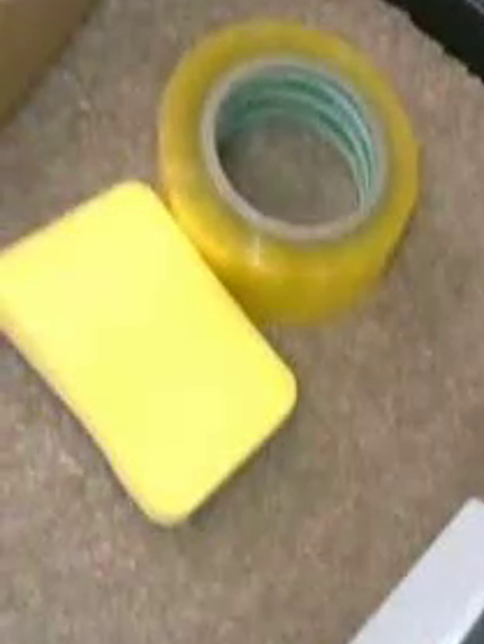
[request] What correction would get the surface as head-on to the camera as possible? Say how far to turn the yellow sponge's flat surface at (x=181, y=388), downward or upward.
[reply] turn it downward by 19°
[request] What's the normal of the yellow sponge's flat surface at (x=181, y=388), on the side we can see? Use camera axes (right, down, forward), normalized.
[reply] [0.01, -0.37, -0.93]
